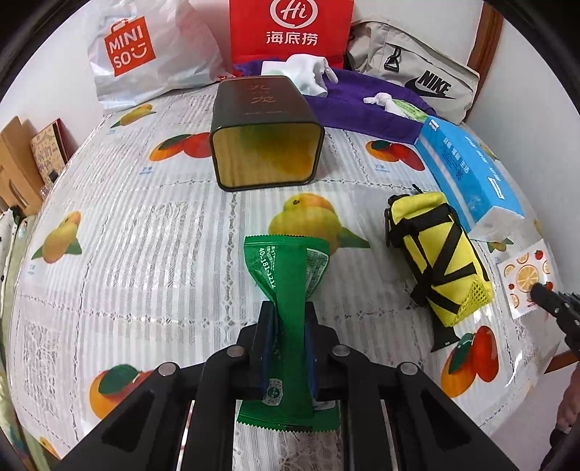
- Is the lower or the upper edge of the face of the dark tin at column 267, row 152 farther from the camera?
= lower
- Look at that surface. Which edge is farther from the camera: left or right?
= right
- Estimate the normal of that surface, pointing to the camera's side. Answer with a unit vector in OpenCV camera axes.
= x=0.20, y=0.83, z=-0.51
